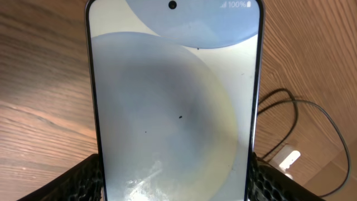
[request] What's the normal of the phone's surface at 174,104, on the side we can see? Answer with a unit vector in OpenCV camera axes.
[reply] (-0.04, 0.21, -0.98)
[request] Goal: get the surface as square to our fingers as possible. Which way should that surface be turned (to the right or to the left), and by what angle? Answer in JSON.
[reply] {"turn": "right", "degrees": 2}
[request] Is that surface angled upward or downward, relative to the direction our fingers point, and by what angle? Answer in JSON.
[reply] {"direction": "up", "degrees": 14}
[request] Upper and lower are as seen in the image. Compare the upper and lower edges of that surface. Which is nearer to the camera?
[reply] The upper edge.
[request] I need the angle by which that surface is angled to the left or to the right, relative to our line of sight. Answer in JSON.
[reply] {"direction": "left", "degrees": 3}
